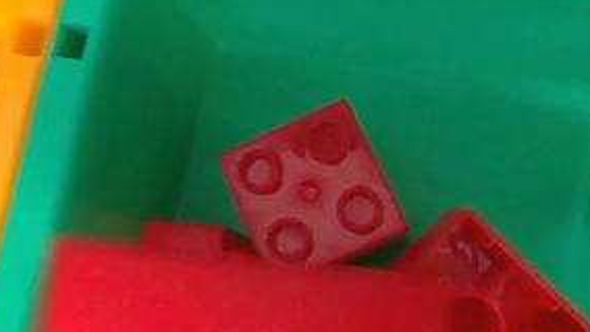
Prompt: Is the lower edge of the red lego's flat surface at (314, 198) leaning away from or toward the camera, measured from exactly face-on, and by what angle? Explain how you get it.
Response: Normal (right, down, forward): x=-0.12, y=-0.17, z=-0.98
Result: 8 degrees toward

